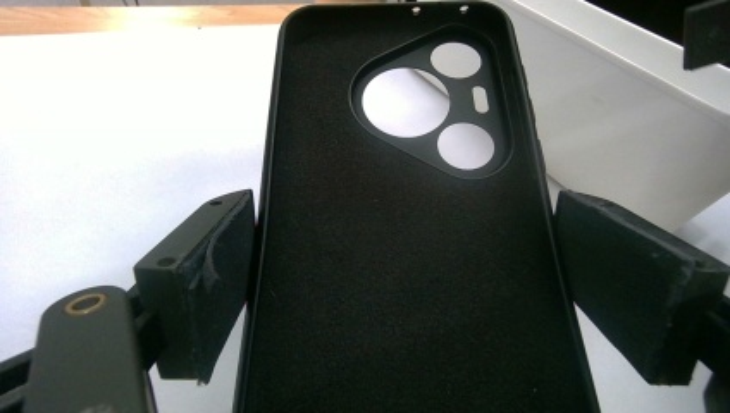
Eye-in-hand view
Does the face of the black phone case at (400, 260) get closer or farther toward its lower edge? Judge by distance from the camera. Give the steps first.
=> Normal (right, down, forward): x=-0.01, y=-0.43, z=-0.90
Result: Closer.
